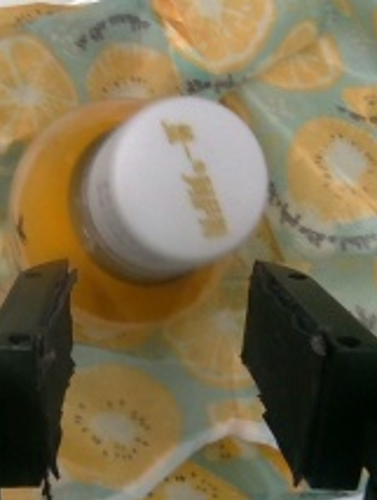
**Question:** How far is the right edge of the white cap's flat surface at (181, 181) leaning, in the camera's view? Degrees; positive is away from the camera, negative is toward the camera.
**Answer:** 17

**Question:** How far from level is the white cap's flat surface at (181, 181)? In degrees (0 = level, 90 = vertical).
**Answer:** 3°

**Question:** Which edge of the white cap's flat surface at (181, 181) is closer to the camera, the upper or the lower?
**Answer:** the lower edge

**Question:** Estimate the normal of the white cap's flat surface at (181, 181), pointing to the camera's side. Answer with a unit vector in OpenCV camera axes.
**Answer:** (0.30, -0.09, -0.95)

